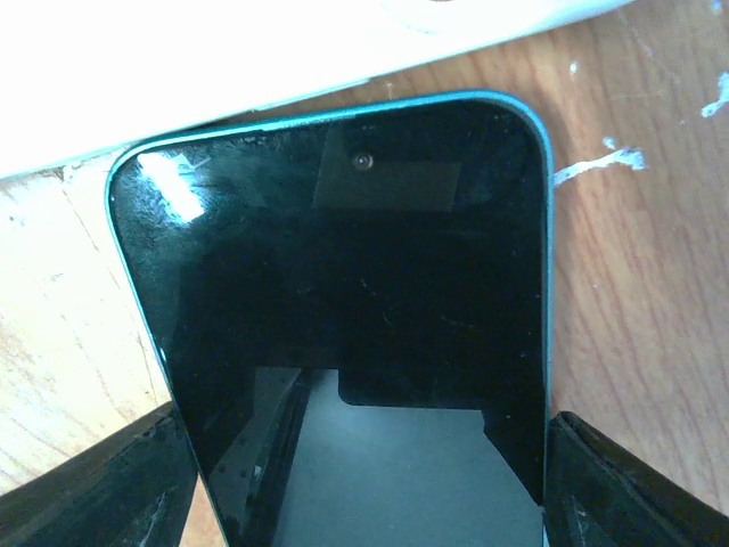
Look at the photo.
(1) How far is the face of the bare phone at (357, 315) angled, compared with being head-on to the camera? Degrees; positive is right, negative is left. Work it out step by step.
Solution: Normal (right, down, forward): x=-0.01, y=0.33, z=-0.94
Result: -2
